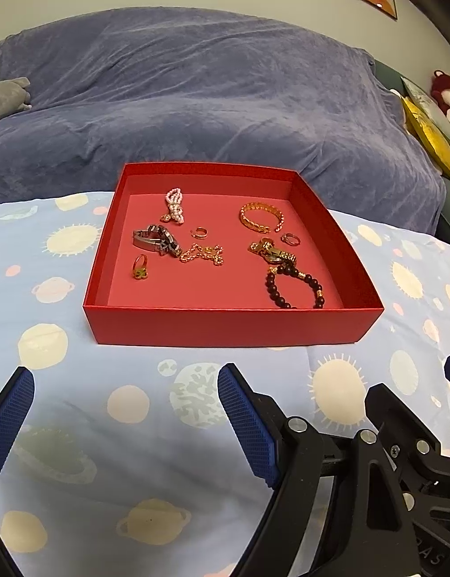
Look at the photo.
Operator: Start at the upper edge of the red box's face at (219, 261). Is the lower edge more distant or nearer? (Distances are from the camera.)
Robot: nearer
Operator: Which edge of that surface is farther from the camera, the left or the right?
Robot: the right edge
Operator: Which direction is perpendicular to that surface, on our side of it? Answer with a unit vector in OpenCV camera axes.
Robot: (0.15, -0.65, -0.74)
